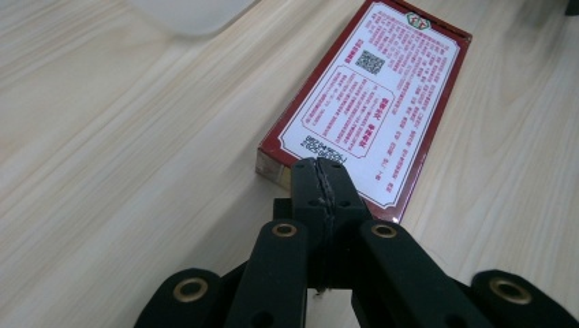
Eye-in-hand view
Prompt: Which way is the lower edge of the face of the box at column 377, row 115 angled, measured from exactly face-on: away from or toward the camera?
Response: Toward the camera.

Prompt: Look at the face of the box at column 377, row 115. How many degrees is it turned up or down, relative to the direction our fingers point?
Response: 40° up.

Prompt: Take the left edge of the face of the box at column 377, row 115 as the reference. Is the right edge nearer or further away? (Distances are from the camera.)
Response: Further away.

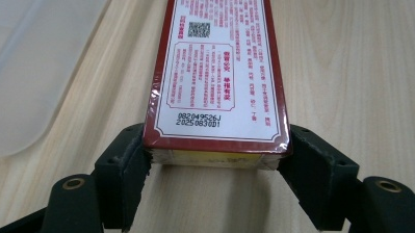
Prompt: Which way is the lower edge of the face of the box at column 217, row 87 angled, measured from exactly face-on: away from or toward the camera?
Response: Toward the camera.

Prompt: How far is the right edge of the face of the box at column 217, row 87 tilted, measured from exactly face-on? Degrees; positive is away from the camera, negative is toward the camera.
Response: 5

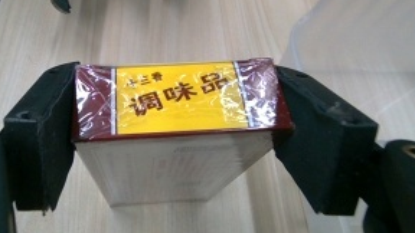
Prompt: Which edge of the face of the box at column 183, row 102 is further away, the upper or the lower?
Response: The upper edge.

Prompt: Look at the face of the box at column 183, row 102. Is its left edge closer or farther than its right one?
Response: Closer.

